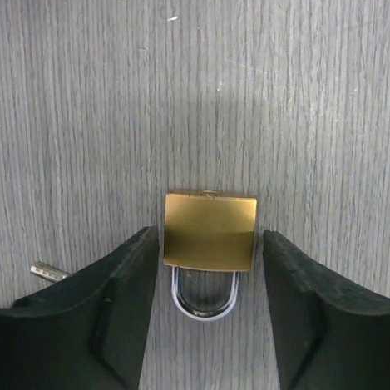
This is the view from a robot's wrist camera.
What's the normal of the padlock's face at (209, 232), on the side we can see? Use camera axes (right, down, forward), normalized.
(-0.11, 0.17, -0.98)
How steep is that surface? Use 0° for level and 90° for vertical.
1 degree.
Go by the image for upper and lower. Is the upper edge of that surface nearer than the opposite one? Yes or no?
Yes.
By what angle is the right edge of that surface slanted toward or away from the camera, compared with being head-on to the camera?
Toward by 4 degrees.
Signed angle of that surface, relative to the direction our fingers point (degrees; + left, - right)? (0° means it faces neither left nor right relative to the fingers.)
4
